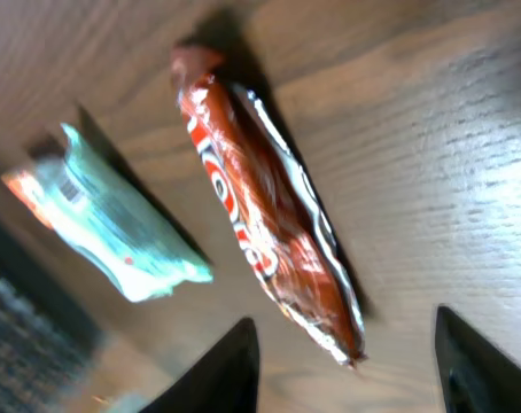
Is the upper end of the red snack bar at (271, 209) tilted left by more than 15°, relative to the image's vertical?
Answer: Yes
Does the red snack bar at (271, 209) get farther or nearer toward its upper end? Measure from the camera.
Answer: Nearer
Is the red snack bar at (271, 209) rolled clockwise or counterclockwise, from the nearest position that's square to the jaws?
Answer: Counterclockwise
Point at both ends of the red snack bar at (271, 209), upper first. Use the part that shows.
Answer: (181, 45) and (355, 363)
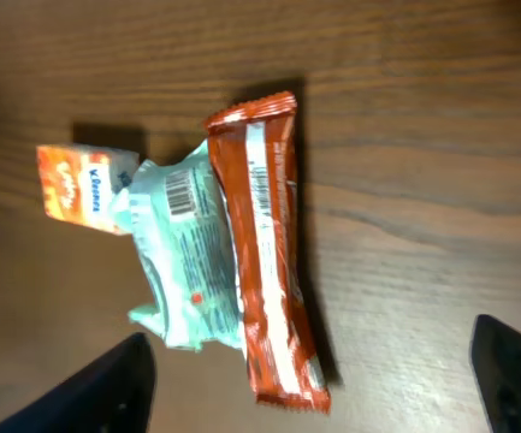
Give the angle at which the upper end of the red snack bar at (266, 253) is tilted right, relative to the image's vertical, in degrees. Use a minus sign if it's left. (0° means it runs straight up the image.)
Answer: -8
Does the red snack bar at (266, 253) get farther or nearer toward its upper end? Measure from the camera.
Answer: Nearer
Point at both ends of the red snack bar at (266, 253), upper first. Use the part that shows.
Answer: (245, 97) and (288, 419)
